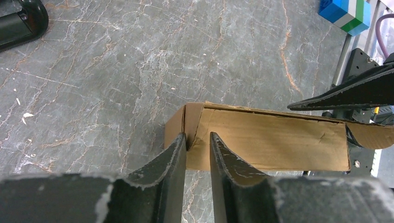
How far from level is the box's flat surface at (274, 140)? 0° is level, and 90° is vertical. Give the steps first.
Normal (right, down, forward): [0.30, -0.12, -0.95]
Up: [0.29, -0.25, -0.92]
Result: 8°
